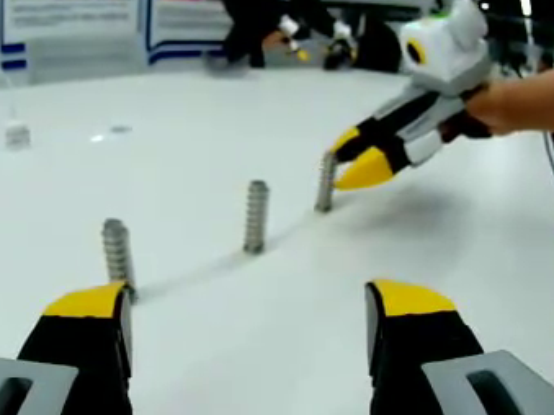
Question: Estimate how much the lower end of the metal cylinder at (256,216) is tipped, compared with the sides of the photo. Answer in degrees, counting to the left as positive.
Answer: 5

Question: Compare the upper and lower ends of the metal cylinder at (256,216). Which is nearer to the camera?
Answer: upper

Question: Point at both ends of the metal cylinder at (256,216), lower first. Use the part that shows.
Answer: (253,252) and (259,180)

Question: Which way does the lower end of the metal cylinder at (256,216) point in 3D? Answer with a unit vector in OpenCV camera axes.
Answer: x=-0.09, y=0.87, z=0.48

